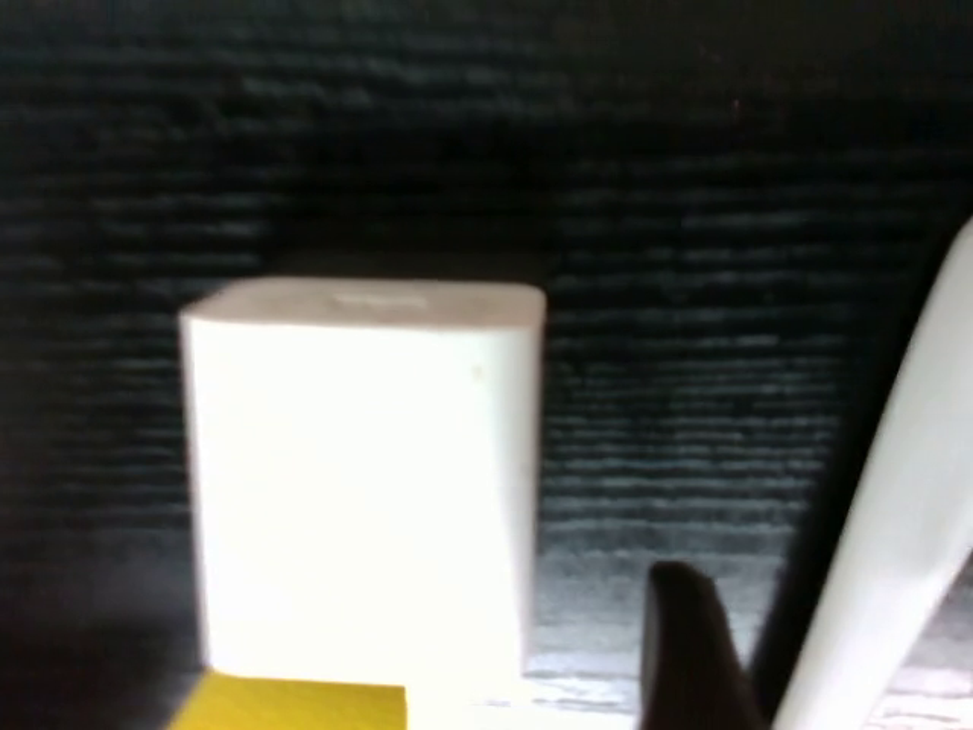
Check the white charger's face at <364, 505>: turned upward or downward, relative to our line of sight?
down
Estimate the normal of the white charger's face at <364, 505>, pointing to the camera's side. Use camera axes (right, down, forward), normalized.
(-0.06, 0.25, -0.97)
